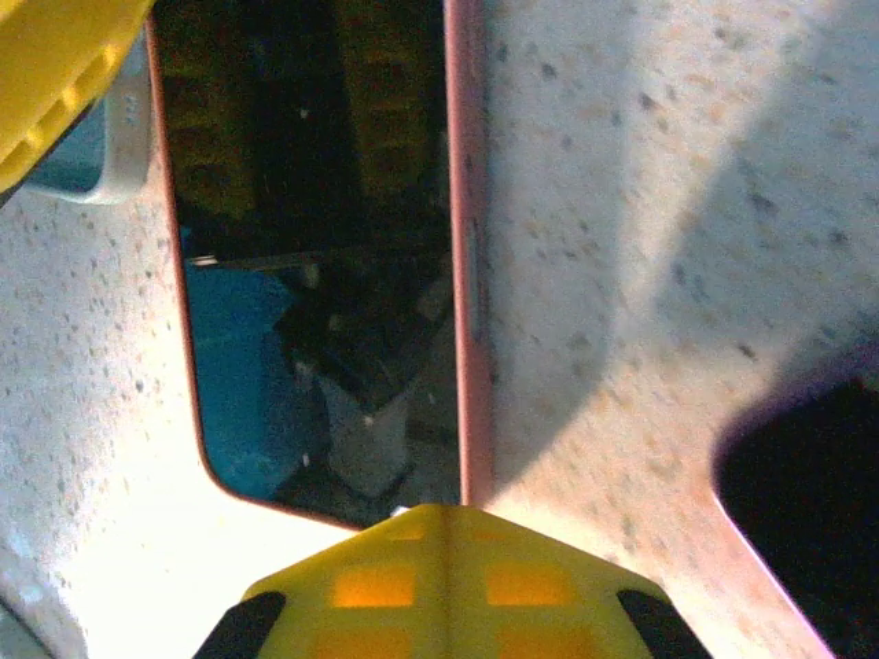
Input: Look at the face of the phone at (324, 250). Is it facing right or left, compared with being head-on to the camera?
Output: left
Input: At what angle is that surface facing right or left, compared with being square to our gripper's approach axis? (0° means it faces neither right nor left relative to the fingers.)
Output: left by 27 degrees
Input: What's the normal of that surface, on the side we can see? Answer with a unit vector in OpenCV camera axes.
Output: (-0.45, 0.15, -0.88)
